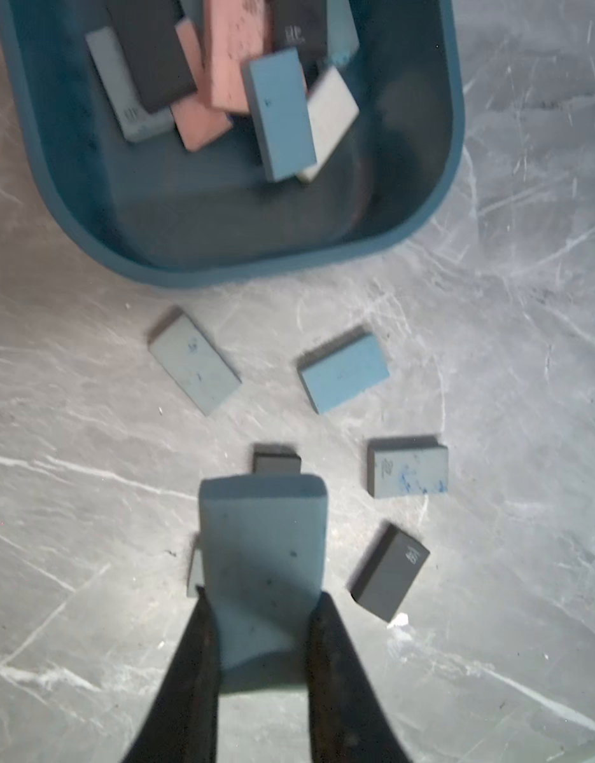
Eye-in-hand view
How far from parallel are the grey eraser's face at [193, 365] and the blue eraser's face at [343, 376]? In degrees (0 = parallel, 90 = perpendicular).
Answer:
2°
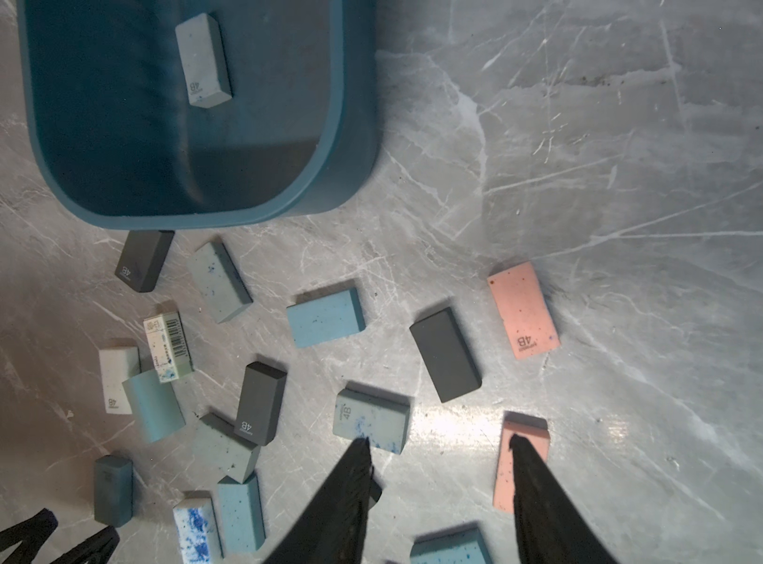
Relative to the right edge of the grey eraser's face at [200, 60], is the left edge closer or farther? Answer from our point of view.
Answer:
farther
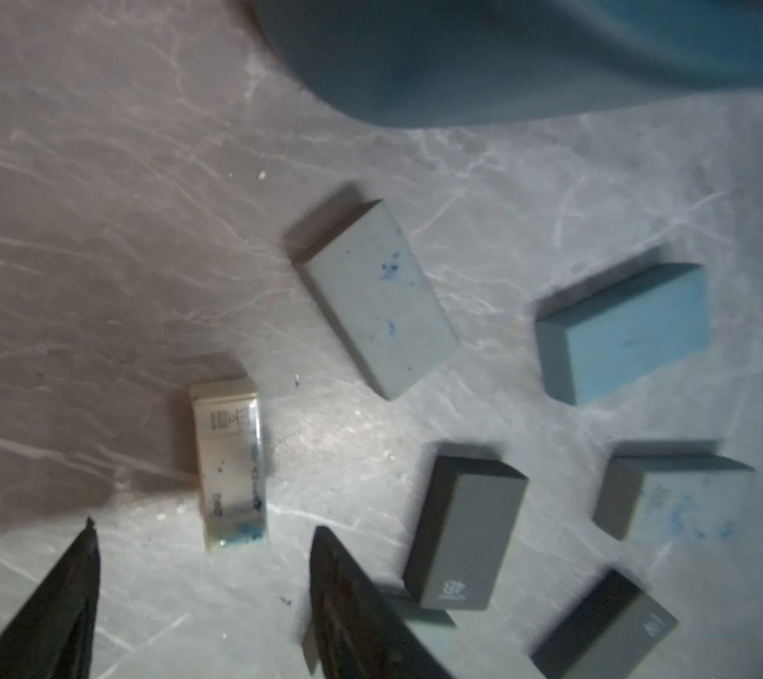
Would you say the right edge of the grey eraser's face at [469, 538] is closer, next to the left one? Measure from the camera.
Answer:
no
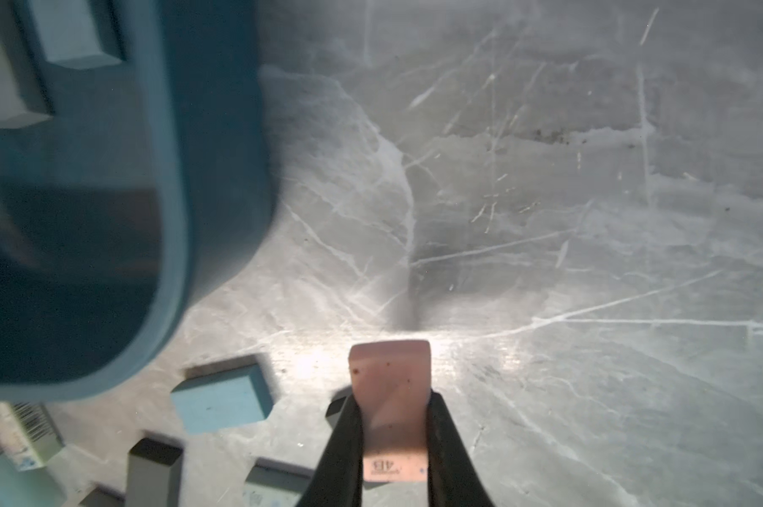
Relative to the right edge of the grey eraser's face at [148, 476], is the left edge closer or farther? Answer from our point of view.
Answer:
farther
